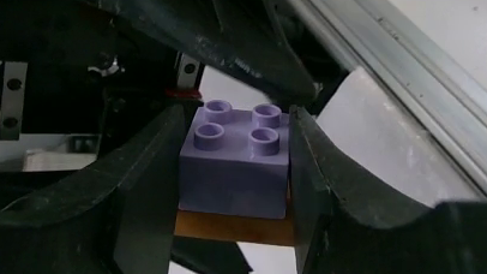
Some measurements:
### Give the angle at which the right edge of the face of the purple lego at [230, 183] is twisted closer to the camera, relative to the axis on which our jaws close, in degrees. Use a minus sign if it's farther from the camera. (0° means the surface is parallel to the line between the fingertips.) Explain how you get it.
Normal (right, down, forward): (-0.10, 0.49, -0.87)
Line between the fingertips: (1.00, 0.01, -0.03)
Result: 4

